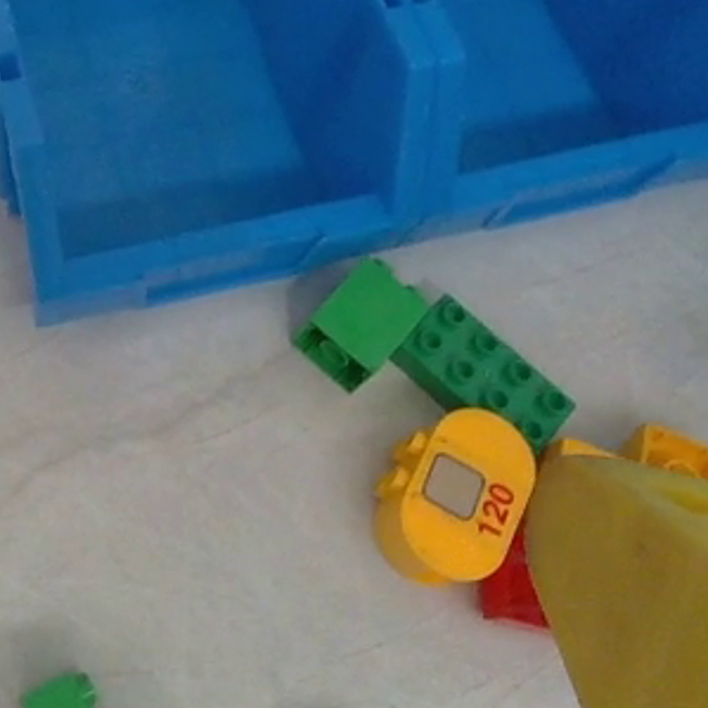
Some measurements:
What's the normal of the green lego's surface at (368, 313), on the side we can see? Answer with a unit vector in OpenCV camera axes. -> (0.30, -0.26, -0.92)
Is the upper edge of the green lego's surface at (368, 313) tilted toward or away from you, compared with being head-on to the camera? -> away
